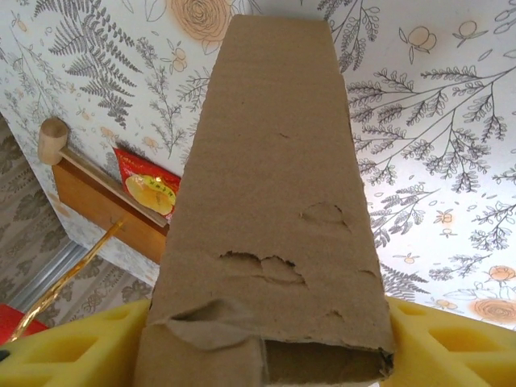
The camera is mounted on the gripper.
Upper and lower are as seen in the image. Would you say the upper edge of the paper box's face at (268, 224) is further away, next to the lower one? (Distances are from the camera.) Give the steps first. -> Normal (right, down, forward): (0.05, -0.61, -0.79)
Result: Yes
